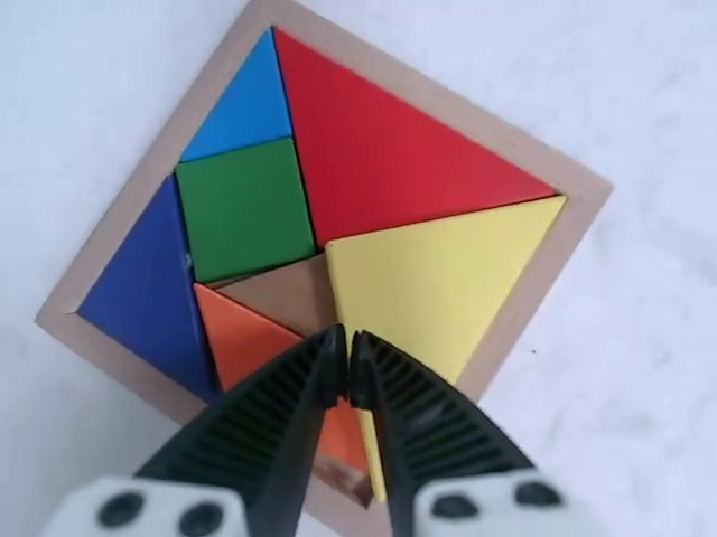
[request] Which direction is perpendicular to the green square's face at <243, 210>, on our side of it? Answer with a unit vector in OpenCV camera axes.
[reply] x=-0.05, y=-0.06, z=-1.00
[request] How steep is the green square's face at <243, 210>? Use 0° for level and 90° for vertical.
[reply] 0°
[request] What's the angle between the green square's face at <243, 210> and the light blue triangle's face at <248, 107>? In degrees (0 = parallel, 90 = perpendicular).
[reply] 1°
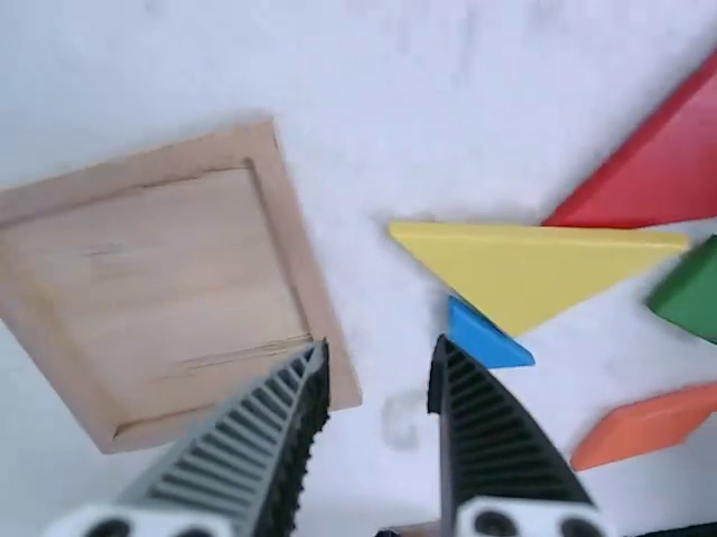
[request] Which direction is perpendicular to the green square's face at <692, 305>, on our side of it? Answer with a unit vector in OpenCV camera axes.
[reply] x=-0.04, y=0.52, z=-0.85
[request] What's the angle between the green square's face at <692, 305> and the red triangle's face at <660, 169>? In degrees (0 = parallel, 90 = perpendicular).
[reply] 6°
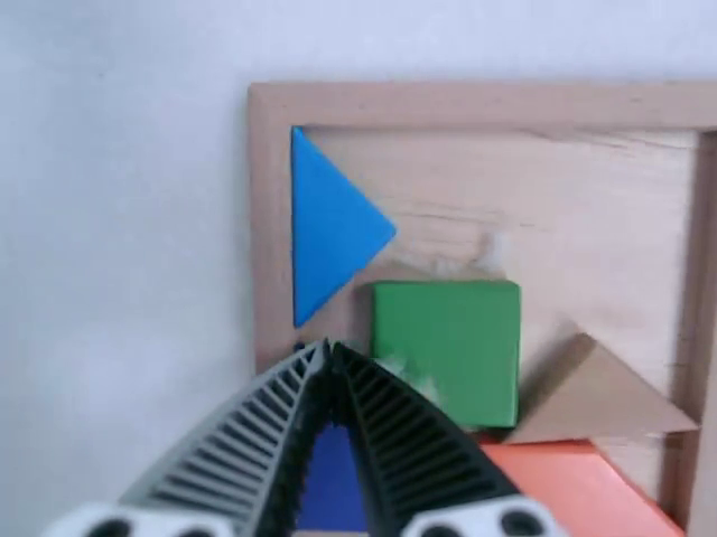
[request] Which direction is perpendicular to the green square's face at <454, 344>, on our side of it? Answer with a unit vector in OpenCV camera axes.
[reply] x=-0.04, y=0.09, z=-0.99
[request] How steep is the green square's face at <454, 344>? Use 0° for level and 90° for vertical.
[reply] 2°
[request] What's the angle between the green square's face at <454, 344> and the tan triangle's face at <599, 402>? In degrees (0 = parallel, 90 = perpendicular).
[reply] 2°
